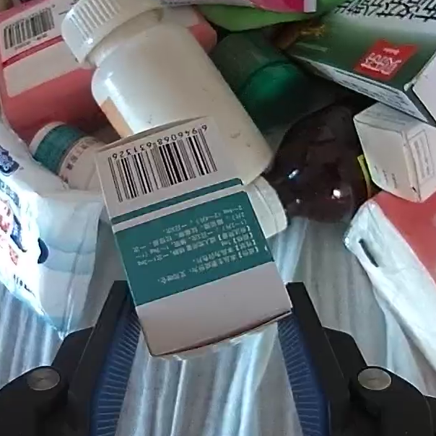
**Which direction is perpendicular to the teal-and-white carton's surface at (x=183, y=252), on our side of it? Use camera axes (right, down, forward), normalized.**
x=-0.02, y=-0.29, z=-0.96

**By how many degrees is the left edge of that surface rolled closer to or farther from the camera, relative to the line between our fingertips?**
Farther by 2 degrees.

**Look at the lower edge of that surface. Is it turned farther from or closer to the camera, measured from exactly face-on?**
Closer.

